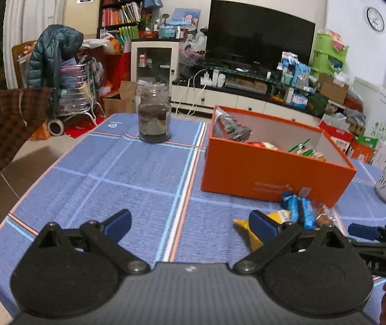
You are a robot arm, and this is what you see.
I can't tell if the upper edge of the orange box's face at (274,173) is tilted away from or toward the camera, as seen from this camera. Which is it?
Toward the camera
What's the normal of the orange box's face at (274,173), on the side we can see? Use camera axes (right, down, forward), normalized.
(-0.15, 0.57, -0.80)
